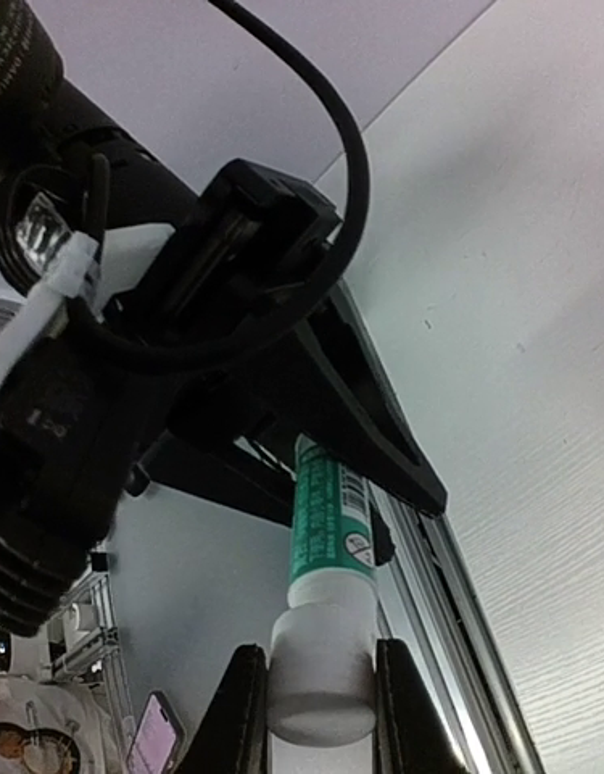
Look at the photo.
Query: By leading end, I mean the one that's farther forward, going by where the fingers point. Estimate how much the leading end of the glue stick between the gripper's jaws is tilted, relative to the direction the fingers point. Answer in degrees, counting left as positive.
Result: -3
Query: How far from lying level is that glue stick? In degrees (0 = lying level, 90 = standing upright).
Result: 34°
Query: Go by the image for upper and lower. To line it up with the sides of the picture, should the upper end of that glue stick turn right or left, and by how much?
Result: turn it left by 3°
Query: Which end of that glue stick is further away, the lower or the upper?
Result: upper
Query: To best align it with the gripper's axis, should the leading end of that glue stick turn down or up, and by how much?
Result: turn it up by 4°
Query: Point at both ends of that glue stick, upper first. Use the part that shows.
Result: (335, 439) and (320, 747)
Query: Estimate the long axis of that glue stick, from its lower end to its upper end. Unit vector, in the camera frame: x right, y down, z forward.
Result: [0.08, -0.39, 0.92]
